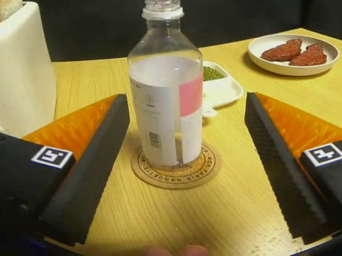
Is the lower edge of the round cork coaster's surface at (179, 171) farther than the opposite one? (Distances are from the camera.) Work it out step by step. Normal (right, down, forward): x=0.04, y=-0.71, z=-0.70
Result: No
